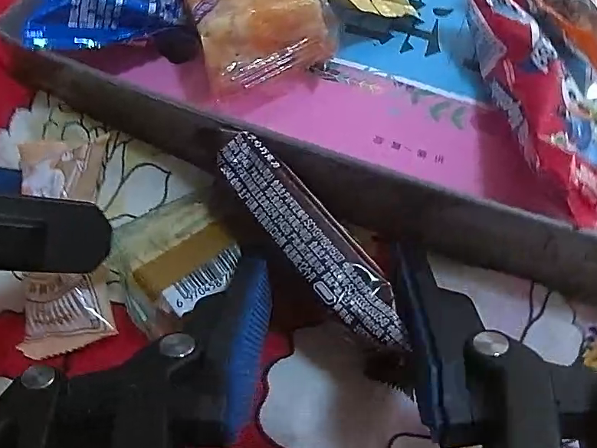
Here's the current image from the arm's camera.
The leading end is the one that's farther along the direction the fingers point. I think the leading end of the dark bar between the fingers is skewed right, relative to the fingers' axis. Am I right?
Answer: No
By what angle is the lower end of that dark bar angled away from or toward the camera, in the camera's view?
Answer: Toward the camera by 15 deg
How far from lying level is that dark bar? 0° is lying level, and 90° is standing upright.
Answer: 6 deg
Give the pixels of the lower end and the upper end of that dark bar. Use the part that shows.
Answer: (408,351) and (227,139)
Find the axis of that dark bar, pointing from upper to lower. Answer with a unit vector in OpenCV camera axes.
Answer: (0.61, 0.73, -0.30)
